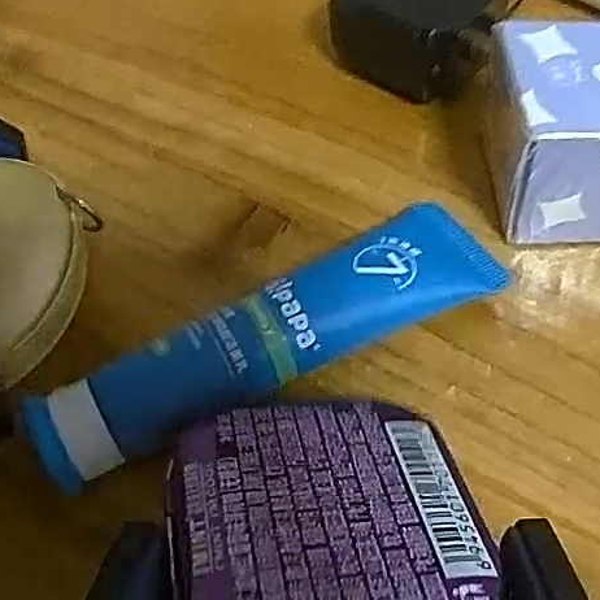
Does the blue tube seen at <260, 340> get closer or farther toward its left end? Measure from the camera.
Closer
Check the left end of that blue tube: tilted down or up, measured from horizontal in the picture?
Down
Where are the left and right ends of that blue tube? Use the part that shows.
<37, 456> and <486, 226>
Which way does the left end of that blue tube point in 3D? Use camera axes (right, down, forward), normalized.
(-0.87, 0.44, -0.21)
